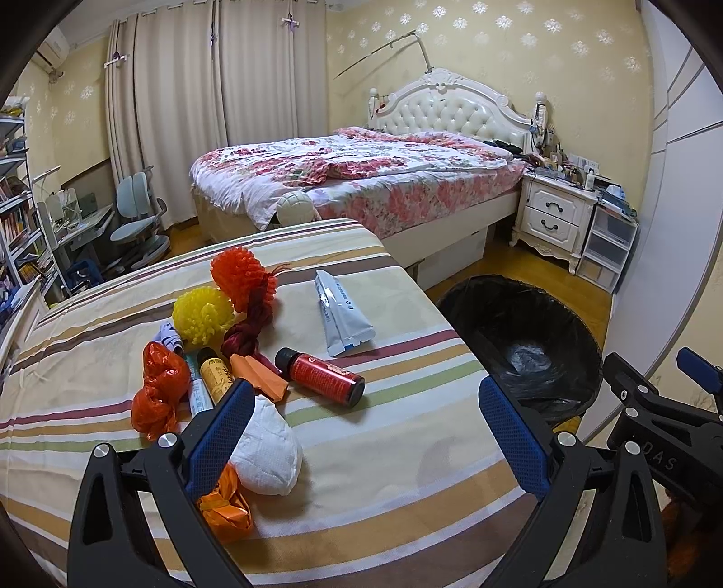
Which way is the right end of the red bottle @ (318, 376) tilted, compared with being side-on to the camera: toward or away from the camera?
Toward the camera
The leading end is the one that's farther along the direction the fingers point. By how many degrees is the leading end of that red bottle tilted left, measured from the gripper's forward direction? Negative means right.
62
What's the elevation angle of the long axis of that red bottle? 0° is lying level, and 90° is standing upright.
2°
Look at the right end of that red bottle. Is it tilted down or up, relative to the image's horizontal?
Down
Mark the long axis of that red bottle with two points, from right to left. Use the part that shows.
(362, 395) and (275, 355)
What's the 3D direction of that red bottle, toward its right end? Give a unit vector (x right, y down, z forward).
(0.87, 0.24, -0.42)
